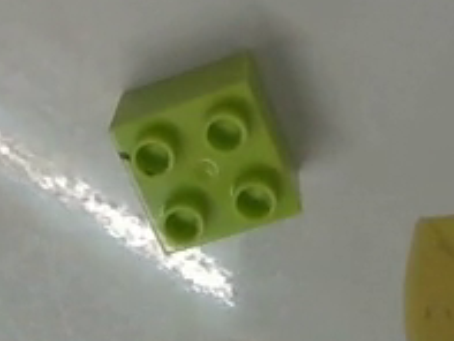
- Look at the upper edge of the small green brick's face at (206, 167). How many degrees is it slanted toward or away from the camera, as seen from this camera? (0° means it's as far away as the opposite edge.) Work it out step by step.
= Normal (right, down, forward): x=-0.04, y=0.43, z=-0.90
Result: 26° toward the camera
